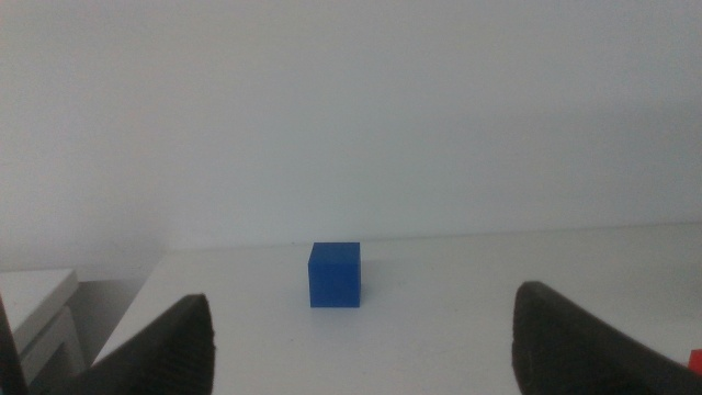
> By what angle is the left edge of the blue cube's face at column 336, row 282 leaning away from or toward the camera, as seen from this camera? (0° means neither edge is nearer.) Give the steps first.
Normal (right, down, forward): x=-0.04, y=0.41, z=-0.91
Result: Away from the camera by 5 deg.
